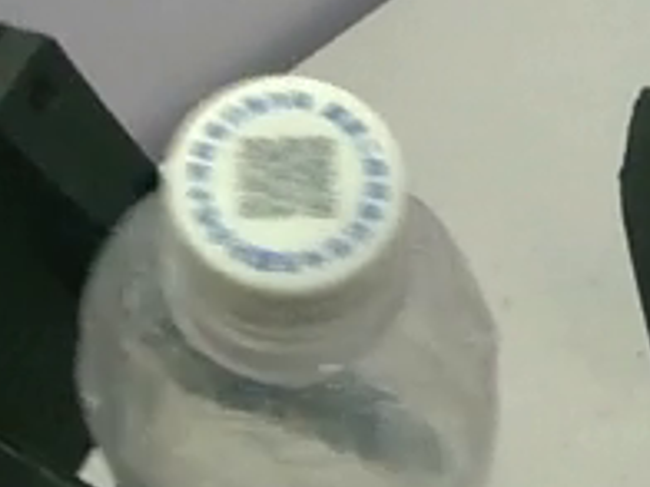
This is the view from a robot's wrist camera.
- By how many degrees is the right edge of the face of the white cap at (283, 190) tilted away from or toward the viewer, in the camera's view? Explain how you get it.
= Normal (right, down, forward): x=0.08, y=-0.30, z=-0.95
Result: 3 degrees away from the viewer
